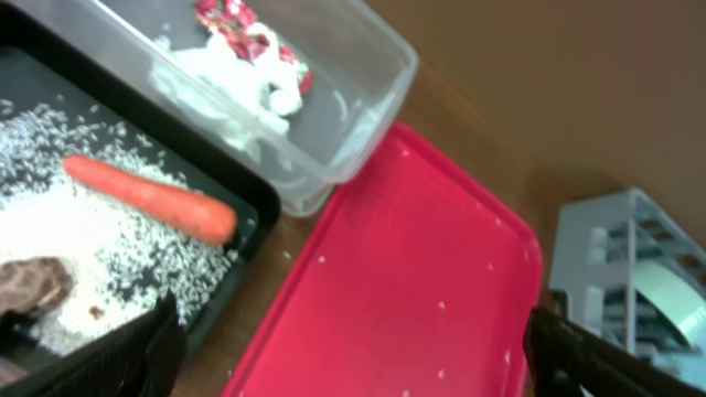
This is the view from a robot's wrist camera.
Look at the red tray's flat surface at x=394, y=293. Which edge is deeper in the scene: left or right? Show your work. Normal (right, down, forward): (0.46, -0.31, -0.83)
Result: The right edge.
